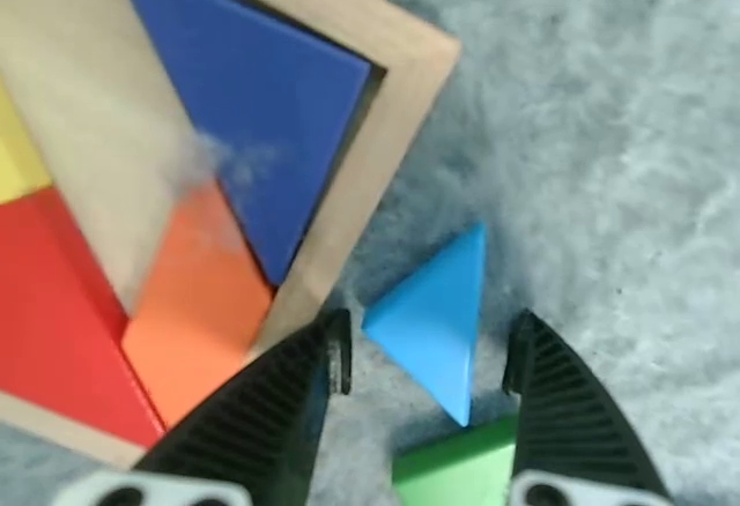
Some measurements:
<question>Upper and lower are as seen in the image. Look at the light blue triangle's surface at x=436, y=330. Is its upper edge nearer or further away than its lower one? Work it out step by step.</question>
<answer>Normal (right, down, forward): x=-0.12, y=0.31, z=-0.94
Result: nearer</answer>
